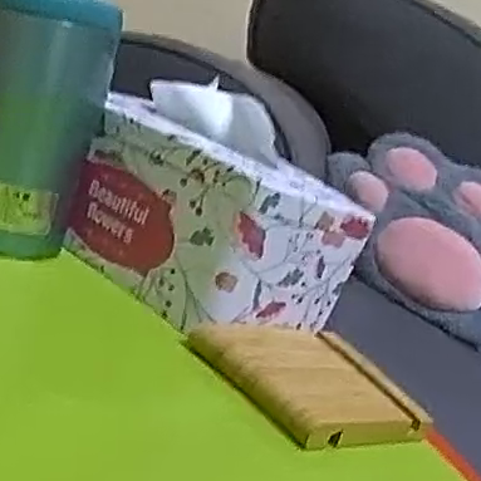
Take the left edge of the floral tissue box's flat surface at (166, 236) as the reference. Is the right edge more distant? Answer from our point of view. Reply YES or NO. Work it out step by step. Normal (right, down, forward): x=-0.60, y=-0.06, z=-0.80
Result: NO
